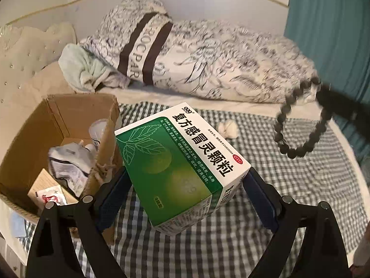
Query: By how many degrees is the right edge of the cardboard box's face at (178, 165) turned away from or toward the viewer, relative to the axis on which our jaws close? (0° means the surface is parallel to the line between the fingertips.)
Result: 1 degree toward the viewer.
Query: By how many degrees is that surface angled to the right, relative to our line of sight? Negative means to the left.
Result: -3
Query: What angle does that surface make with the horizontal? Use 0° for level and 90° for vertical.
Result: 5 degrees.
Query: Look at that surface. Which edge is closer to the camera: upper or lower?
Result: The lower edge.
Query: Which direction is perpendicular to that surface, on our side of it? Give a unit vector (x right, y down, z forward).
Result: x=-0.02, y=-0.65, z=-0.76
